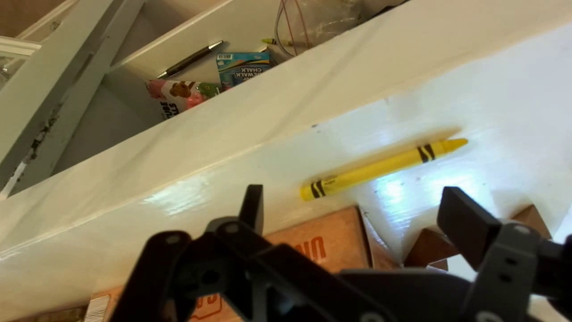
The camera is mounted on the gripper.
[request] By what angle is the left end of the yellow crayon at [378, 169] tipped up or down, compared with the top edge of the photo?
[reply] down by 19°
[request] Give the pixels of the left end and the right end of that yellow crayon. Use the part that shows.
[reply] [300, 195] and [467, 139]
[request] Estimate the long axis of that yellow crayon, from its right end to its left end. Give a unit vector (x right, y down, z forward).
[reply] (-0.90, 0.34, 0.29)
